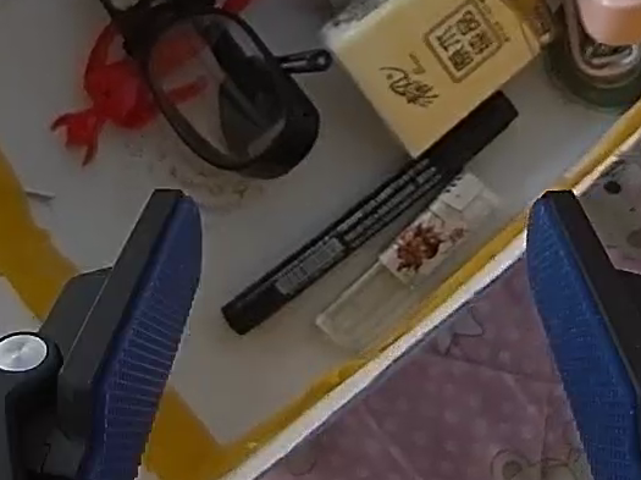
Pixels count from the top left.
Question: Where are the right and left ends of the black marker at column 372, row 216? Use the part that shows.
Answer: column 513, row 104 and column 227, row 322

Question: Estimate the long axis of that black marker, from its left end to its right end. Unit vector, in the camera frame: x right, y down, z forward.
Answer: [0.79, -0.60, -0.12]

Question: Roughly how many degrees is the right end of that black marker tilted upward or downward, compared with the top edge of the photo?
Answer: Up by 37 degrees.

